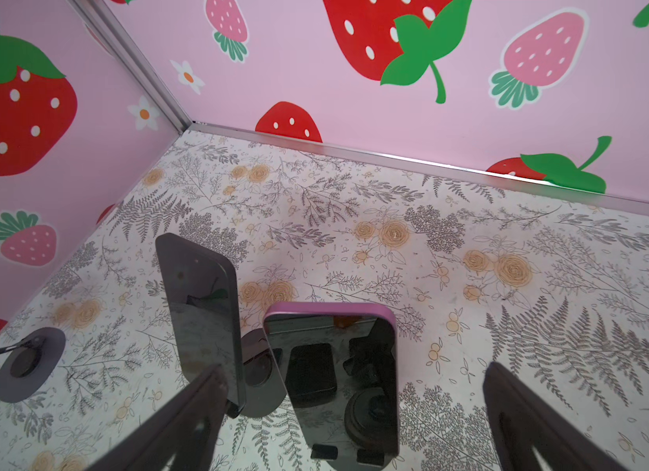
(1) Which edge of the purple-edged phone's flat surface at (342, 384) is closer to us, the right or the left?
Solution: Right.
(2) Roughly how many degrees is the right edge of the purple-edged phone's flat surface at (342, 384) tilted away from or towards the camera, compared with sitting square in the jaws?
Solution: 7° towards.
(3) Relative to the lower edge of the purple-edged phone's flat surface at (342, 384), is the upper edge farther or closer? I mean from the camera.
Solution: Closer.
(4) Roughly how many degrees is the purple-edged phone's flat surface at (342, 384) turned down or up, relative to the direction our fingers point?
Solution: 5° down.
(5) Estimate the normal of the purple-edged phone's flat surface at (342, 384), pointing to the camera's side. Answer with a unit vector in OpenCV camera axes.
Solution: [-0.21, 0.54, -0.82]
